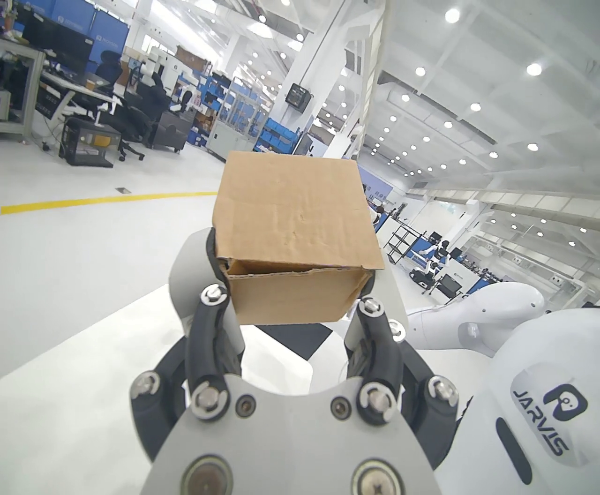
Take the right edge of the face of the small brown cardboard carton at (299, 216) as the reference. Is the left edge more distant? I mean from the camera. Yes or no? no
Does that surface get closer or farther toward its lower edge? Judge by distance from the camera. closer
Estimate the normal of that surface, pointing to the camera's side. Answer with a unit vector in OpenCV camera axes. [0.12, -0.50, -0.86]
